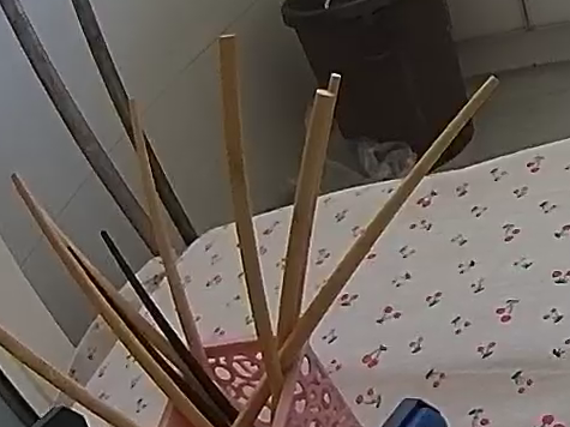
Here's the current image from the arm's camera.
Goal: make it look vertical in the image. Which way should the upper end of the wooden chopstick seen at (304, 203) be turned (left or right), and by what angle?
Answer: turn it 9° left
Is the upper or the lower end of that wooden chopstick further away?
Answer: the lower end
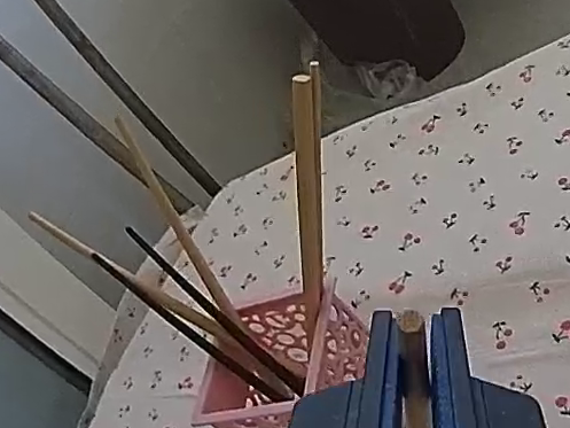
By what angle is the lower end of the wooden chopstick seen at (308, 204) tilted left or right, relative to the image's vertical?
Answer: 3° right
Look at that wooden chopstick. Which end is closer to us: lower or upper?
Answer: the upper end
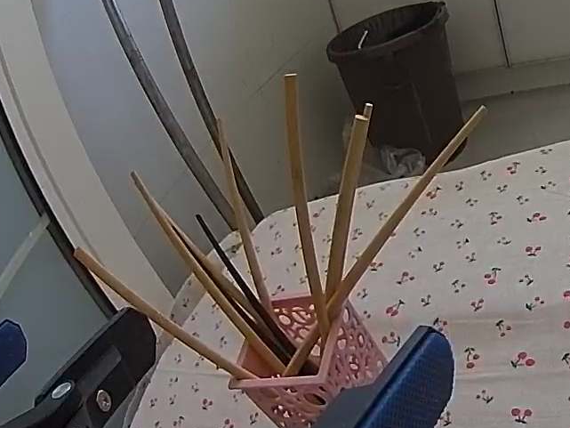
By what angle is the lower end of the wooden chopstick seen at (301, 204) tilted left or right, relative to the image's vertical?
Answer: 8° right
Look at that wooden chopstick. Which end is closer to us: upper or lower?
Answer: the upper end
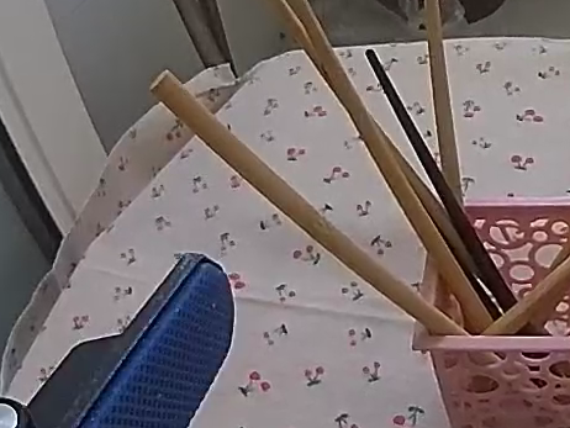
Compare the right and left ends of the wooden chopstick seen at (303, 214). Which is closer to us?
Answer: the left end
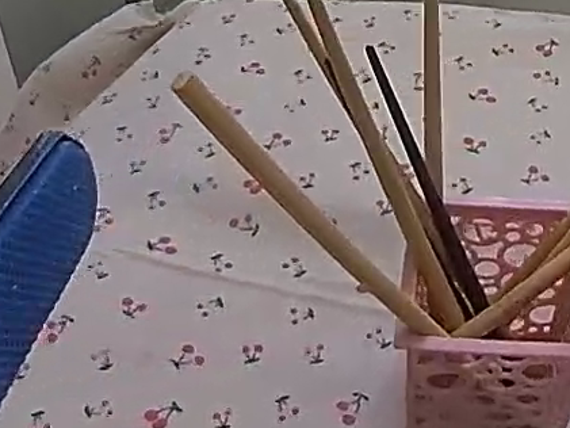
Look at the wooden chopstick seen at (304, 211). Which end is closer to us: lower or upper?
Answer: the upper end
